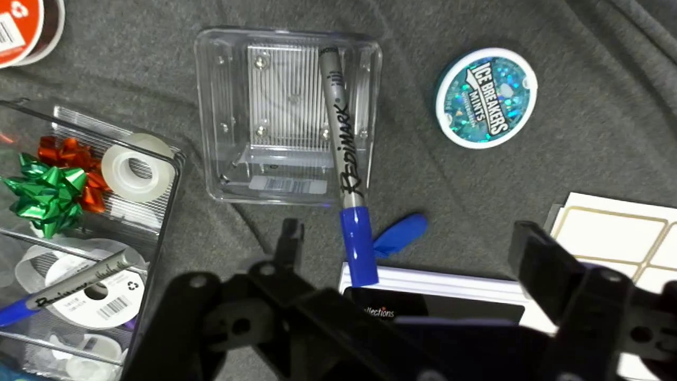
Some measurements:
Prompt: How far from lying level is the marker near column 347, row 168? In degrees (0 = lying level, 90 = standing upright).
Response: 44°

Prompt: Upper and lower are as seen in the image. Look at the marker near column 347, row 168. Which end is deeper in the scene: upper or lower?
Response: upper

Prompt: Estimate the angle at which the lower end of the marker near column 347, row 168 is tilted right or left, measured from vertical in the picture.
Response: right by 9°

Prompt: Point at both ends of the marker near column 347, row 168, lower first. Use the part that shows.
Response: column 366, row 285 and column 328, row 46

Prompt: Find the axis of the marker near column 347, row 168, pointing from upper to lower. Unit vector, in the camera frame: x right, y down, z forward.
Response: x=0.13, y=0.93, z=-0.35

